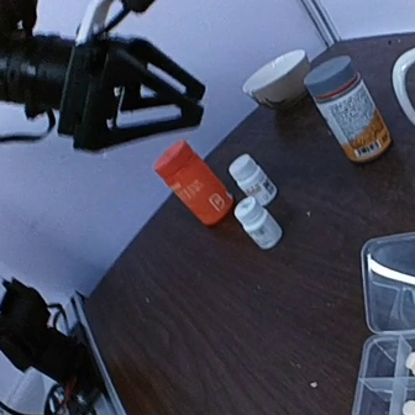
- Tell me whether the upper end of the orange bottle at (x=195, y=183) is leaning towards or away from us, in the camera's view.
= Towards.
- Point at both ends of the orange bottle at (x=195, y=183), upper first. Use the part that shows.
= (x=166, y=151) and (x=224, y=216)
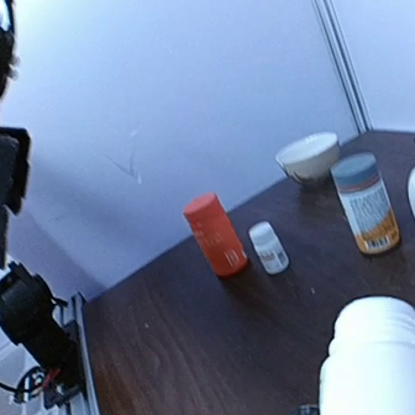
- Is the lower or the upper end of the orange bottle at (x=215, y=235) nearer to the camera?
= The upper end.
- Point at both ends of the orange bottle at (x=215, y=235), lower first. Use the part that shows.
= (x=235, y=273) and (x=197, y=198)
